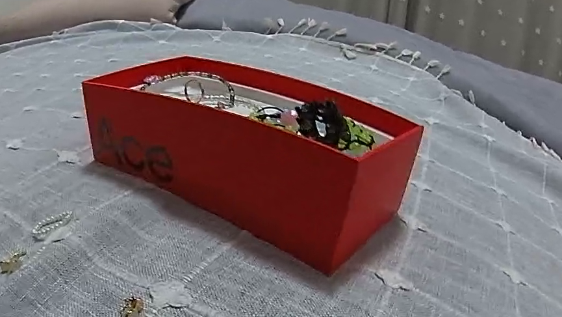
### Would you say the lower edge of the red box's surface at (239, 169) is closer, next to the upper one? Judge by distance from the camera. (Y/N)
N

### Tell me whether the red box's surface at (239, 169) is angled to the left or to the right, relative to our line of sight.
To the left.

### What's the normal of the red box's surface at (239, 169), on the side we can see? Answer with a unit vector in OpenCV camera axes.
[-0.56, 0.28, -0.78]

